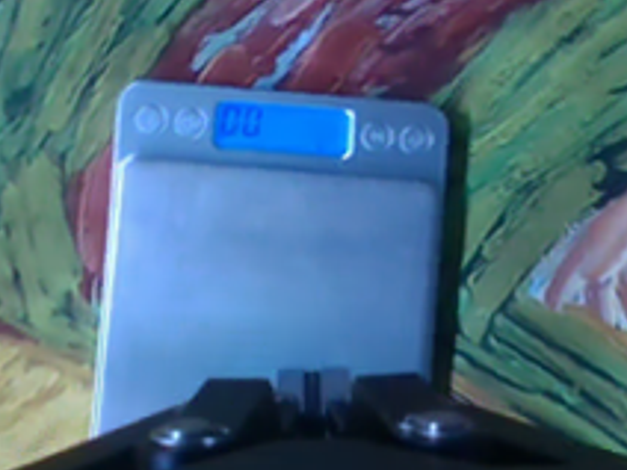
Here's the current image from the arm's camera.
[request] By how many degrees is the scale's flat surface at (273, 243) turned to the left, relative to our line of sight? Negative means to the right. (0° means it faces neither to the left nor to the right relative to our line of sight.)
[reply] 2
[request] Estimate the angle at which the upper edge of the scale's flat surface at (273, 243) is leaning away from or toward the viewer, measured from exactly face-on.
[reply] Toward by 5°
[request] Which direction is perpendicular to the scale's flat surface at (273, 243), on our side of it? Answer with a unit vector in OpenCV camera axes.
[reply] [0.00, 0.09, -1.00]
